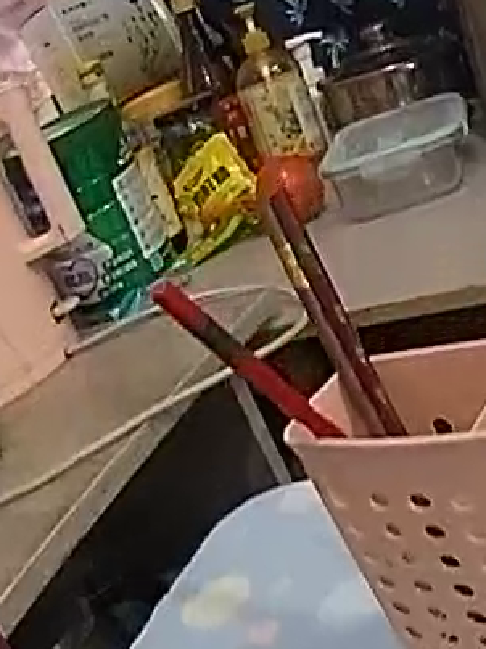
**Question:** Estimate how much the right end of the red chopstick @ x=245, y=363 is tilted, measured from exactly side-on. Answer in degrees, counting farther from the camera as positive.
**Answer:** 24

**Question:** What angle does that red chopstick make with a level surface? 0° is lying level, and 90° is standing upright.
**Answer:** 67 degrees

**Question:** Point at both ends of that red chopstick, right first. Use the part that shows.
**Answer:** x=338, y=440 and x=154, y=285

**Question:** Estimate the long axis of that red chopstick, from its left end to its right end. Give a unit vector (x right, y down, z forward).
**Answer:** [0.71, 0.60, 0.37]

